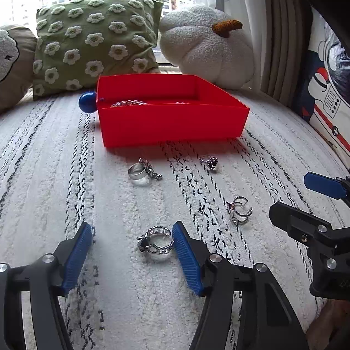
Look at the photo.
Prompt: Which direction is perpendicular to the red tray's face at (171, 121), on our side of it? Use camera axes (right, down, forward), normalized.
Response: x=0.30, y=0.73, z=-0.61

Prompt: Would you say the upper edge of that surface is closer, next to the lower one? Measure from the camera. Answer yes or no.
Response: yes

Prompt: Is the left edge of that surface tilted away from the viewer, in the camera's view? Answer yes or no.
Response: no

